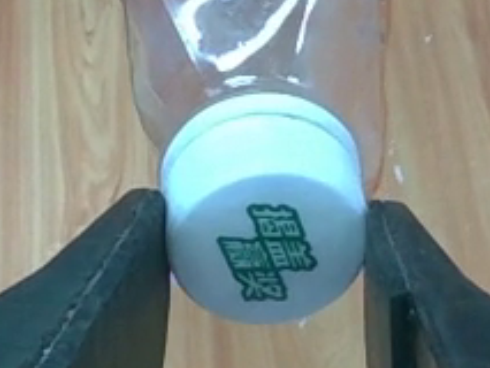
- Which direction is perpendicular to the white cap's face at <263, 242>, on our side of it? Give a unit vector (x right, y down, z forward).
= x=0.00, y=0.59, z=-0.81
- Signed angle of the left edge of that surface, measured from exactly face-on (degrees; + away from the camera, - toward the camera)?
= -1
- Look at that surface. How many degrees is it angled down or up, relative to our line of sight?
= 39 degrees down
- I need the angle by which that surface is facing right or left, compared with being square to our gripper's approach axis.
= 4 degrees right
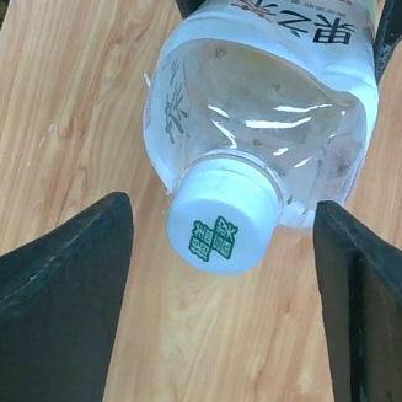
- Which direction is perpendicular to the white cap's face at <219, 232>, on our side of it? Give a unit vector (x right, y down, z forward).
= x=-0.22, y=0.42, z=-0.88
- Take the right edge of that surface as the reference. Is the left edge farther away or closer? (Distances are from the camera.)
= Farther away
